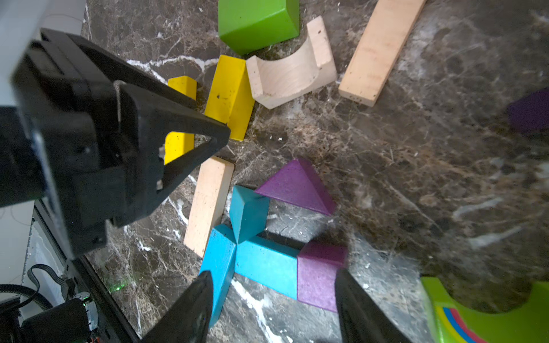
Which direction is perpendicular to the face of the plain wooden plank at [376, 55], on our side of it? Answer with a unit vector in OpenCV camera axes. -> (-0.44, 0.00, -0.90)
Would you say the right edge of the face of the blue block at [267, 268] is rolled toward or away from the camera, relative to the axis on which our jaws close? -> toward the camera
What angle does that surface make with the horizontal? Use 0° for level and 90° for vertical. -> 0 degrees
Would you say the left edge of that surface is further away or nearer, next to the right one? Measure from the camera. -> further away
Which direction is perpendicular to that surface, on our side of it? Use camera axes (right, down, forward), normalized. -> (-0.44, 0.00, -0.90)
